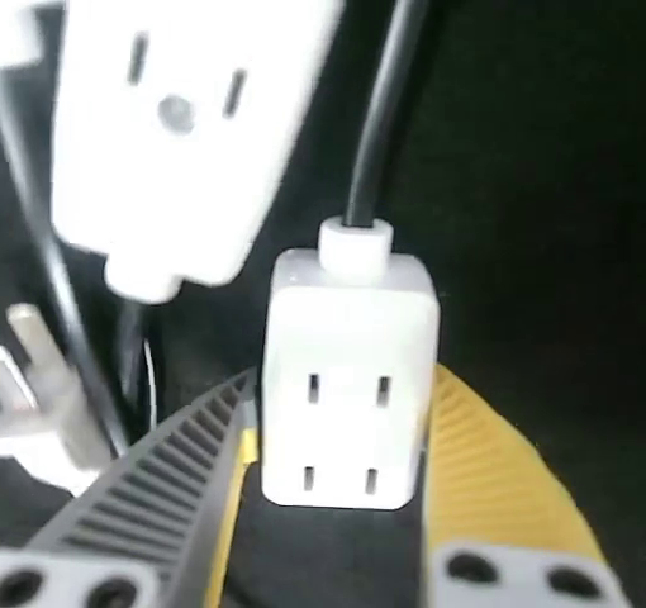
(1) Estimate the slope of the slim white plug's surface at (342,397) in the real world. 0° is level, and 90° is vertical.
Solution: 6 deg
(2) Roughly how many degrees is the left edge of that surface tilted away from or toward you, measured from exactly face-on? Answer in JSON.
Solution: {"direction": "toward", "degrees": 3}
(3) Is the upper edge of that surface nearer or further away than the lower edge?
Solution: nearer
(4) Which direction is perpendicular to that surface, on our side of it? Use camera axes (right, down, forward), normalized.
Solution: x=0.02, y=0.46, z=-0.89
